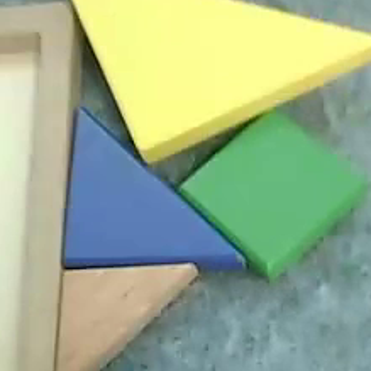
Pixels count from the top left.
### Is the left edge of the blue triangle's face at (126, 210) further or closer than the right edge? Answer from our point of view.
further

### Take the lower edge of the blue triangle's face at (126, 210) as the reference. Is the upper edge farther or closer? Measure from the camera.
farther

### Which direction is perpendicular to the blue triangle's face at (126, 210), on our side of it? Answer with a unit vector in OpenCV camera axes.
(-0.22, -0.48, -0.85)

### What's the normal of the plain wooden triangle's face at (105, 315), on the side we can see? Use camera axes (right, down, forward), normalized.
(-0.18, -0.44, -0.88)

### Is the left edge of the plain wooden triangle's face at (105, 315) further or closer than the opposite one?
further

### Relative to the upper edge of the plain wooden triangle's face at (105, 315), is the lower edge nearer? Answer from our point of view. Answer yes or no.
yes

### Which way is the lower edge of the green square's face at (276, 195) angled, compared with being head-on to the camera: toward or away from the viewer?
toward

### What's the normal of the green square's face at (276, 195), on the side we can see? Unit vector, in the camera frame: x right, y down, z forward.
(-0.18, -0.47, -0.87)

